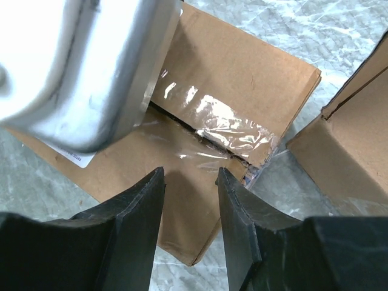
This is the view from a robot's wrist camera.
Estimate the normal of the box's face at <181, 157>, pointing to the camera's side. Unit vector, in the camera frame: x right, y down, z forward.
(-0.20, -0.09, -0.98)
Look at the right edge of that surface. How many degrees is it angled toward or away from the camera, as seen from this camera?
14° toward
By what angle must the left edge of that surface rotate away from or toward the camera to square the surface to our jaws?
turn it 10° toward the camera
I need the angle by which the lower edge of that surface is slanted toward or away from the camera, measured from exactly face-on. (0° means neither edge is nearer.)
3° toward
